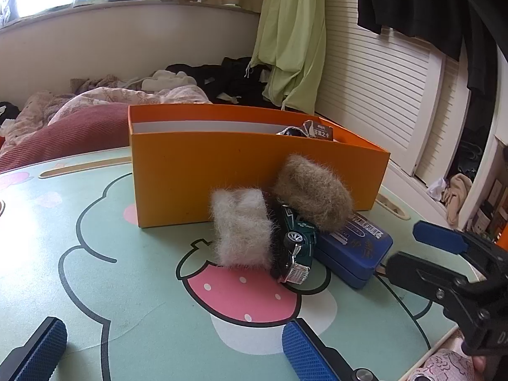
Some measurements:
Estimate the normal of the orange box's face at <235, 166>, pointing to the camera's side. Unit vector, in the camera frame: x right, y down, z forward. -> [0.42, 0.49, -0.76]
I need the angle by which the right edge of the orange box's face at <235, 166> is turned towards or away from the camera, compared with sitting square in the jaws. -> away by 10 degrees
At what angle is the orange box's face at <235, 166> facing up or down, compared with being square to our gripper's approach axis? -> down by 27 degrees
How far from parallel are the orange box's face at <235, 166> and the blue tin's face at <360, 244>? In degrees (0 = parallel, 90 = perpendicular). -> 90 degrees
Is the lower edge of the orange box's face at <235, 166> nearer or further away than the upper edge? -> further away
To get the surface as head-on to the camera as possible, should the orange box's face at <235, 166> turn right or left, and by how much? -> turn it left by 24 degrees
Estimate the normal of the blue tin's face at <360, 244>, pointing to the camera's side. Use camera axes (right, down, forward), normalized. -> [0.17, -0.87, -0.47]
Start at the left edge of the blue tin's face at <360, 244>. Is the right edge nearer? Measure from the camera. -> no
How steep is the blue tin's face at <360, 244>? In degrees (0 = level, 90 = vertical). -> 2 degrees
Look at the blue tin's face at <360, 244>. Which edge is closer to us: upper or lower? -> lower
